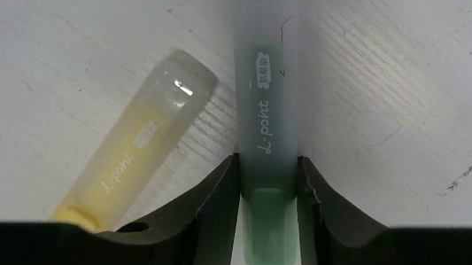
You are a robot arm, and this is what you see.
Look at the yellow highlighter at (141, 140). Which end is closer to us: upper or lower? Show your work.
Ends: upper (196, 60); lower (78, 232)
Axis, lower to upper (right, down, forward): x=0.57, y=-0.79, z=-0.22
Result: upper

